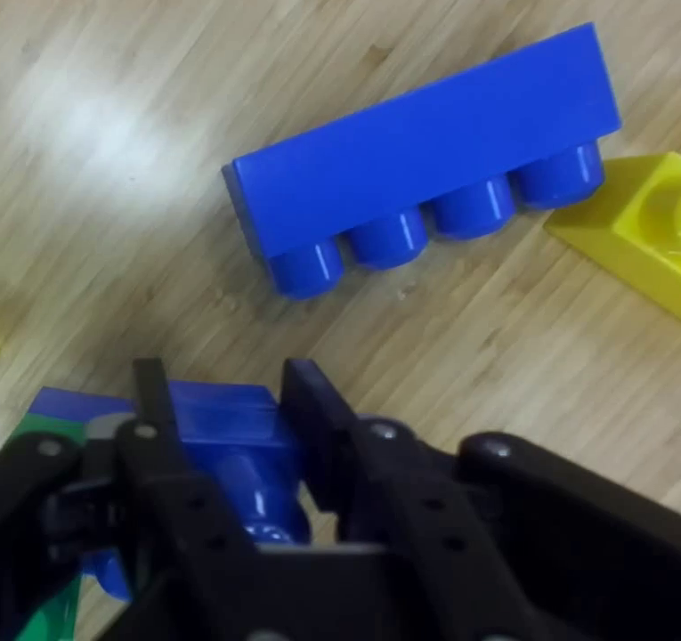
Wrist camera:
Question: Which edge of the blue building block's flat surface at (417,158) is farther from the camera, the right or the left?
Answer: The right edge.

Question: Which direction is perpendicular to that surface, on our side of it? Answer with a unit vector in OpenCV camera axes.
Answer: x=0.30, y=0.14, z=-0.94

